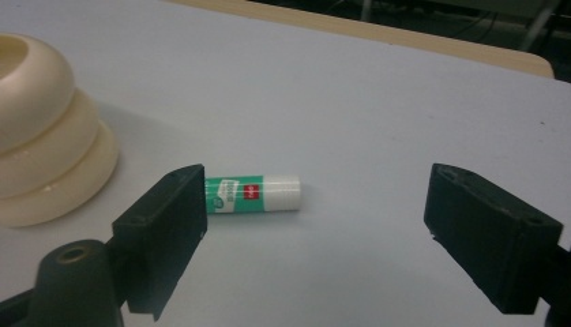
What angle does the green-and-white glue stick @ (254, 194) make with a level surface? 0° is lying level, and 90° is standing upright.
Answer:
1 degree.
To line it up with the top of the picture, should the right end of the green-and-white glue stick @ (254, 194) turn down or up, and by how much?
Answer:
Turn it down by 2 degrees.
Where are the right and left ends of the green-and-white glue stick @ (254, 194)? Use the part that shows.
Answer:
(300, 192) and (206, 196)
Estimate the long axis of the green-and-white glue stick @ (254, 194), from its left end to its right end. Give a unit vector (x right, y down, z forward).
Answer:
x=1.00, y=-0.04, z=0.04
